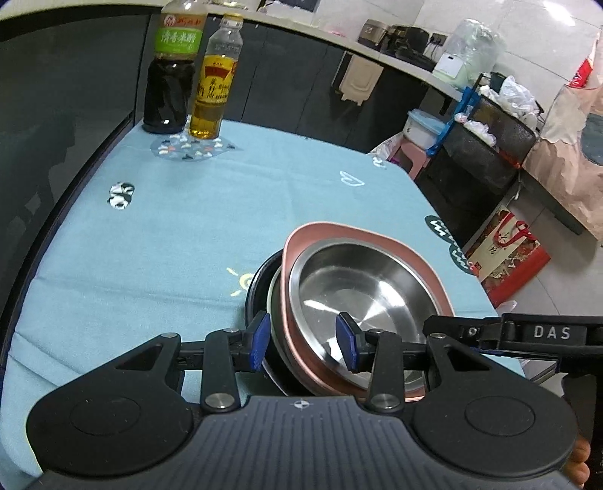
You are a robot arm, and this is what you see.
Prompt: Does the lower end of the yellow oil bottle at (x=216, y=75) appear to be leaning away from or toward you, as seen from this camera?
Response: Away from me.

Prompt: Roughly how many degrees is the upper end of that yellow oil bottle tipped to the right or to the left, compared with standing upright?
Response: 0°.

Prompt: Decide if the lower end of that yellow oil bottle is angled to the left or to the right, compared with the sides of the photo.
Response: To the left.

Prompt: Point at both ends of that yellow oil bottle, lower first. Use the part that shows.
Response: (x=203, y=139) and (x=233, y=14)

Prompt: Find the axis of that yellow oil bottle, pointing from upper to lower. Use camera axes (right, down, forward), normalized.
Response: x=-0.31, y=0.72, z=0.62

